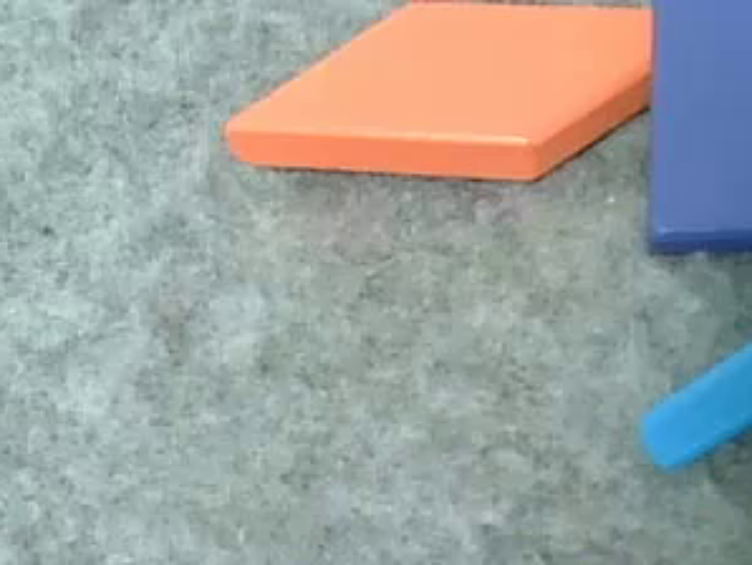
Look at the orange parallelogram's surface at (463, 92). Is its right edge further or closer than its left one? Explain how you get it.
Normal (right, down, forward): [-0.17, -0.57, -0.80]
Result: Closer
